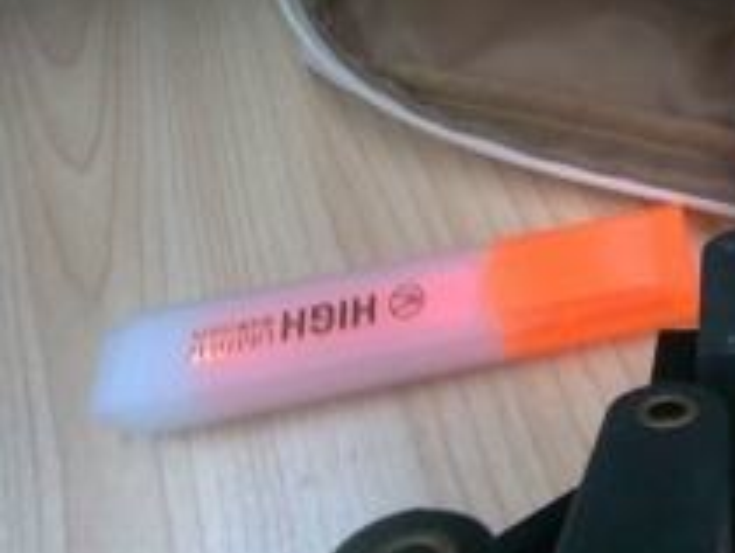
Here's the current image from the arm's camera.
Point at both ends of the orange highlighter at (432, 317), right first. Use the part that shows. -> (692, 257) and (89, 395)
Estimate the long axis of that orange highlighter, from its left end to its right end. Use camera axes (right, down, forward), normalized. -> [0.88, -0.22, -0.43]
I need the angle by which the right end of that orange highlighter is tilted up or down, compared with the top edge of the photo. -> 13° up
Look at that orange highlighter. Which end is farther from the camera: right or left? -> the left end
